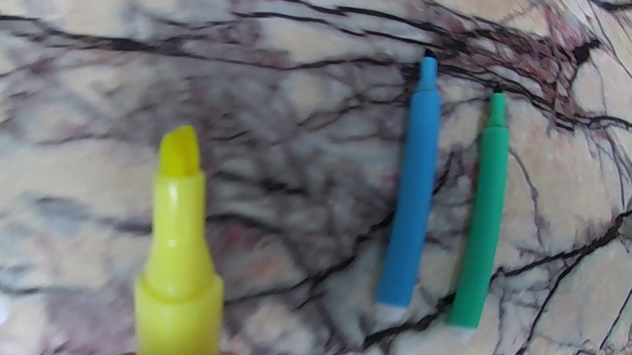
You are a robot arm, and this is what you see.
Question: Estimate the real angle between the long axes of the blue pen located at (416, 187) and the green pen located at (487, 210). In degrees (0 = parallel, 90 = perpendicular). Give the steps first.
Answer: Ends: lower (387, 320); upper (427, 51)
Axis, upper to lower (right, down, forward): (-0.19, 0.96, -0.22)
Other ends: upper (497, 89); lower (460, 329)
Other axis, lower to upper: (0.25, -0.93, 0.27)
Result: 5°

